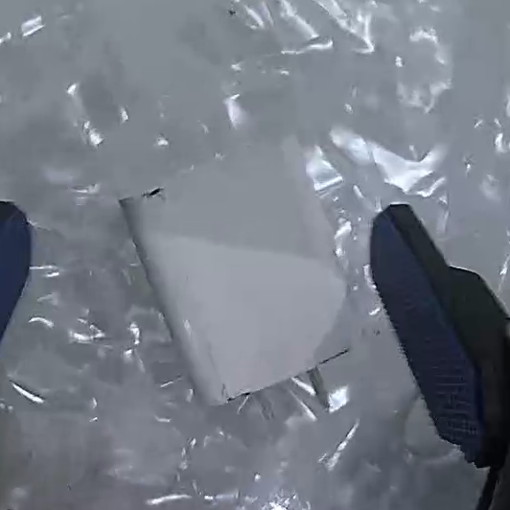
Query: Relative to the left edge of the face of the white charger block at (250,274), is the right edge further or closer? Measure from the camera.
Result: Further
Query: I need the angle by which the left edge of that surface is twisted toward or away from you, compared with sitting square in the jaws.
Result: 5 degrees toward me
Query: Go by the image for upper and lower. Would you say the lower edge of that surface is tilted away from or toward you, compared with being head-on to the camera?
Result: Away from me
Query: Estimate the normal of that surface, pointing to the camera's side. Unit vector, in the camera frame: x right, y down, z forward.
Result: [0.19, 0.13, -0.97]
